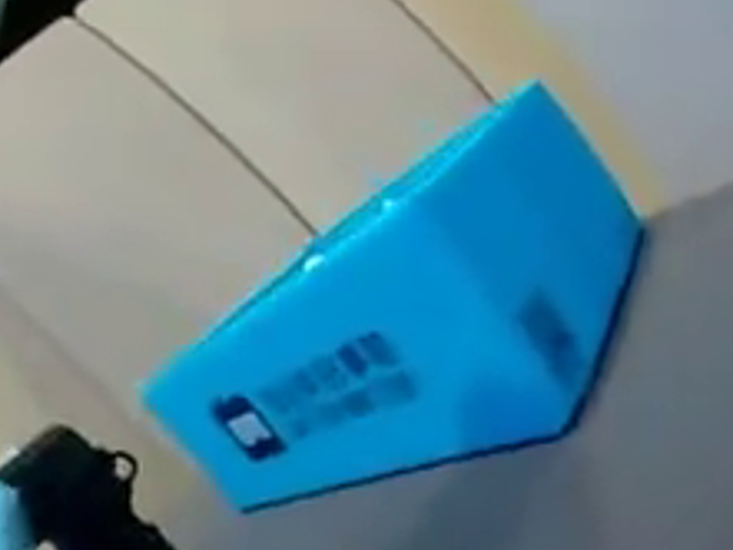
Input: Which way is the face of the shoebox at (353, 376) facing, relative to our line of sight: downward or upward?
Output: downward
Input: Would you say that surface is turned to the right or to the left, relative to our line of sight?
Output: to the left
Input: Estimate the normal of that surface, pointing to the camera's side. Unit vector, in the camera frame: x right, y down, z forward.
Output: [-0.48, 0.46, -0.75]
